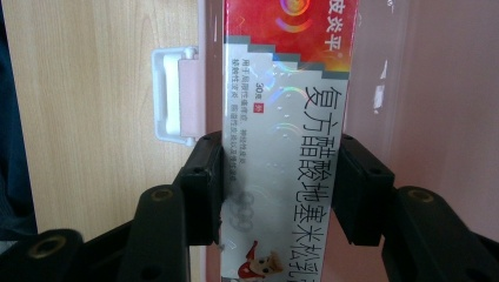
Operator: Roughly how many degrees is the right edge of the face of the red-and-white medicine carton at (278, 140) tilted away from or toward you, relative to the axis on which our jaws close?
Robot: Toward me by 5 deg
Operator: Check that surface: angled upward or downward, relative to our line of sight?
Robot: Downward
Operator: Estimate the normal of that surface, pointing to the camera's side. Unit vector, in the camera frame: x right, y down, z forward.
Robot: (-0.09, 0.26, -0.96)
